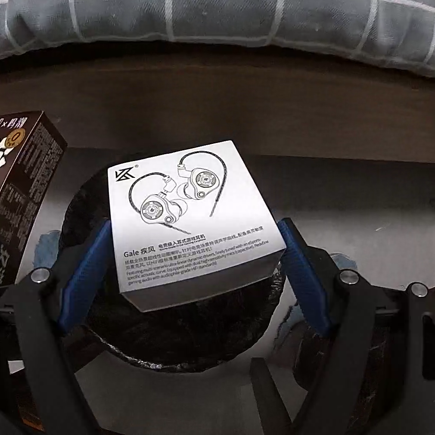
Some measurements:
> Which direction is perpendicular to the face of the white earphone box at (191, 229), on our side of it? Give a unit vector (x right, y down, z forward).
[0.01, -0.49, -0.87]
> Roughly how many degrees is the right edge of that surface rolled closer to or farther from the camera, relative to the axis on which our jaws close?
closer by 3°
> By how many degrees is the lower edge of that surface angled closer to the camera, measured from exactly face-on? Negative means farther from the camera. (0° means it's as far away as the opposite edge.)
27
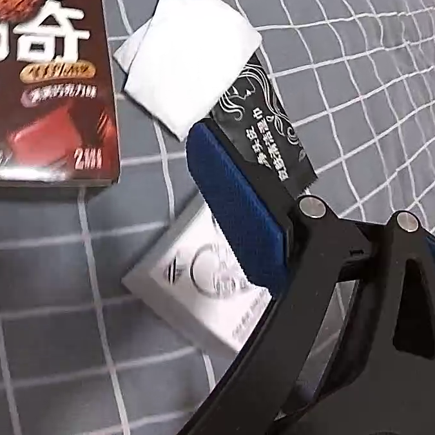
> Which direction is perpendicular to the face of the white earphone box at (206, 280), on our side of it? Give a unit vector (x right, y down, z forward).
[0.49, -0.21, -0.85]
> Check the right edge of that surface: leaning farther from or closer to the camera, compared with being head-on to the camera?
farther
